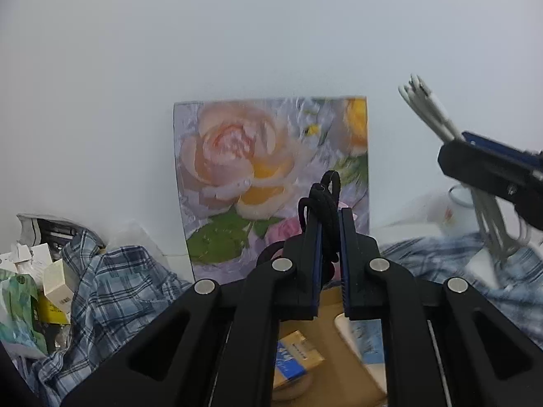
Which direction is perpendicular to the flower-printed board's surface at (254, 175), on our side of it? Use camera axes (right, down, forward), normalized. [0.03, 0.22, -0.97]
